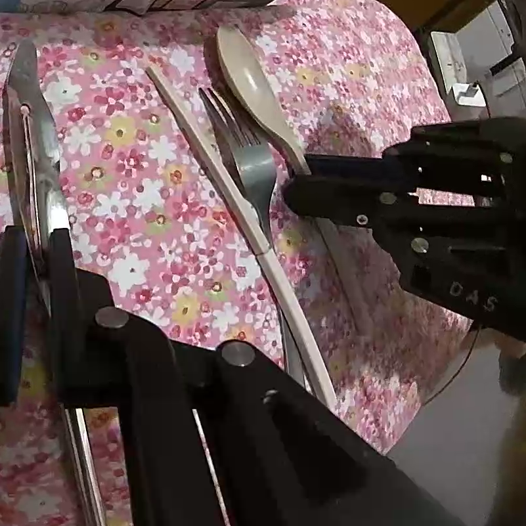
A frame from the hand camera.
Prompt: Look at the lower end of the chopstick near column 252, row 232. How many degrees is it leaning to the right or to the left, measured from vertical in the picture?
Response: Right by 28 degrees.

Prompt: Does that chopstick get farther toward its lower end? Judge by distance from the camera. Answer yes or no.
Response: Yes.

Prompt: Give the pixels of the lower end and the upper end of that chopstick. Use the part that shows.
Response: column 334, row 410 and column 147, row 62

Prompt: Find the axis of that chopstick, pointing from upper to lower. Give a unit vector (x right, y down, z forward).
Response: (0.48, 0.84, 0.25)

